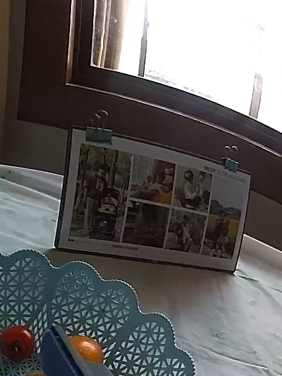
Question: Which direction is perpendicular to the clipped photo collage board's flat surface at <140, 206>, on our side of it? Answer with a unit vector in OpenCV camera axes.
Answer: (0.44, 0.06, -0.90)

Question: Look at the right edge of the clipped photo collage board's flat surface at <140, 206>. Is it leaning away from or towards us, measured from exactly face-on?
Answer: away

